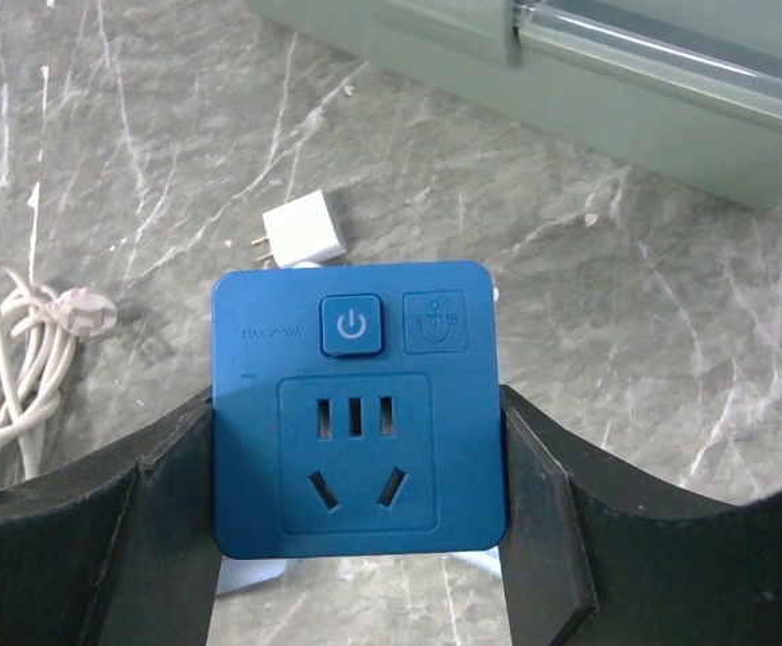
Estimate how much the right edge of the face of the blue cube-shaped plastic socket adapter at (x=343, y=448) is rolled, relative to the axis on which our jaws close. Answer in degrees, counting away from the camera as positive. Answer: 0
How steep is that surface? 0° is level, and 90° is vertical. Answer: 15 degrees
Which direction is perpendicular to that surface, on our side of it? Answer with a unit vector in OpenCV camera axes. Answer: (-0.01, -0.09, -1.00)
